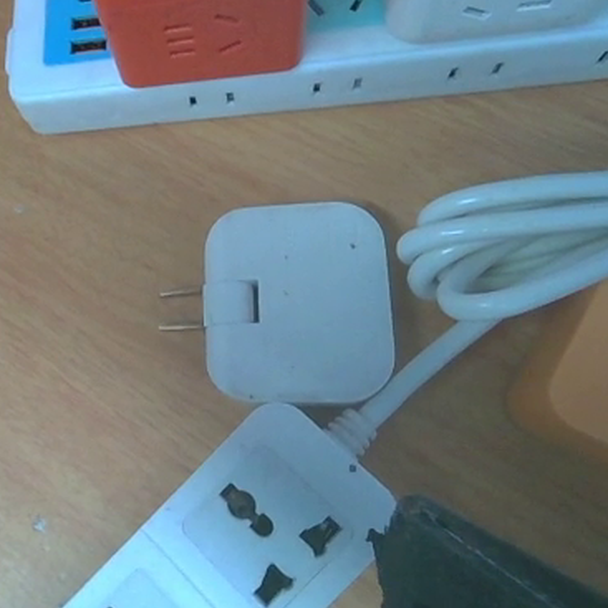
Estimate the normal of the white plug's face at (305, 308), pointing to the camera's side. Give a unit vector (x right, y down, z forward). [0.03, -0.25, -0.97]
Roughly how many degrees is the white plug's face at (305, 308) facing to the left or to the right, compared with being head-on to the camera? Right by 2 degrees
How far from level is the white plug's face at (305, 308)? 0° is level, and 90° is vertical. 2 degrees
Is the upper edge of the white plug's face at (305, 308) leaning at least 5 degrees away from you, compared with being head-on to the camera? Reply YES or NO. YES
